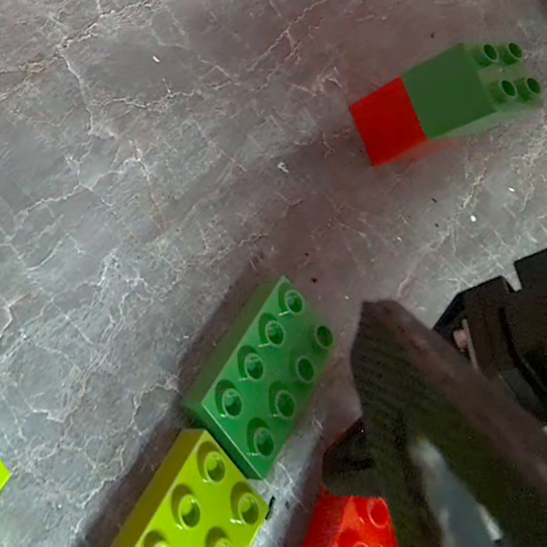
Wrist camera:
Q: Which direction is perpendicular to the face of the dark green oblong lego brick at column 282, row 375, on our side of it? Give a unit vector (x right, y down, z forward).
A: x=0.52, y=-0.21, z=-0.82
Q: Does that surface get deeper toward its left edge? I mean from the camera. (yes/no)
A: No.
